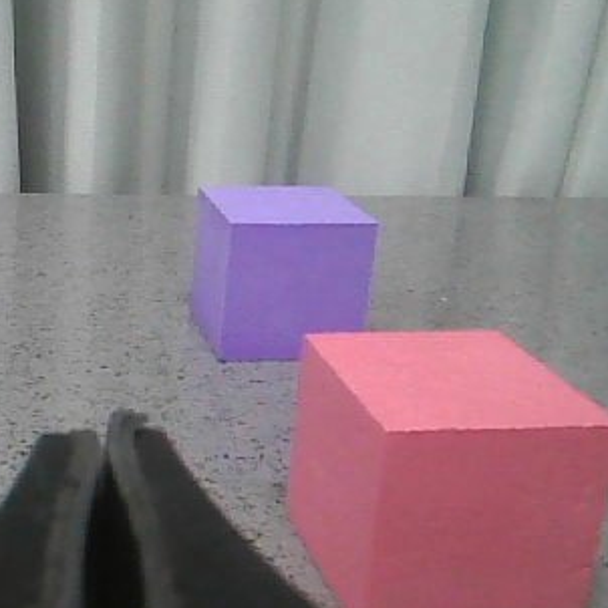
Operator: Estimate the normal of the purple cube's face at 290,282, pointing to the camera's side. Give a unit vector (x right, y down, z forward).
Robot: (0.29, 0.37, -0.88)
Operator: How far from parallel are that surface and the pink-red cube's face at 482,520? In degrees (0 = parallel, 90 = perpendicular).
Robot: 1 degree
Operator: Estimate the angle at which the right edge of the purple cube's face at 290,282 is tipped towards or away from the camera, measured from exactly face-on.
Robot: away by 17 degrees
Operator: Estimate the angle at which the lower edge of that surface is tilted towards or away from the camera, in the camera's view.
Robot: away by 21 degrees
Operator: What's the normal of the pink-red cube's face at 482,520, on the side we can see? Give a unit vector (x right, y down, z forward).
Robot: (0.31, 0.36, -0.88)
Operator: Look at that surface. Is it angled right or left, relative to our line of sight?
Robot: right
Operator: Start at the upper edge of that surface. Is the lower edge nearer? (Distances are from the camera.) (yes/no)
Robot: no
